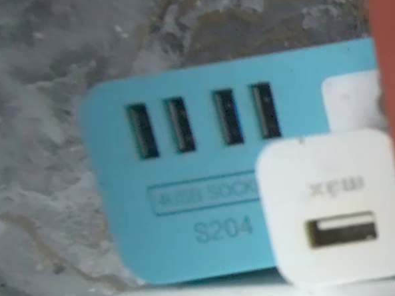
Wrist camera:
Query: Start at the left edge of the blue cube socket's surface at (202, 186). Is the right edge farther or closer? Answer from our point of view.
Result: closer
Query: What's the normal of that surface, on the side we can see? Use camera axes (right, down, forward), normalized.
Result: [-0.64, 0.04, -0.77]
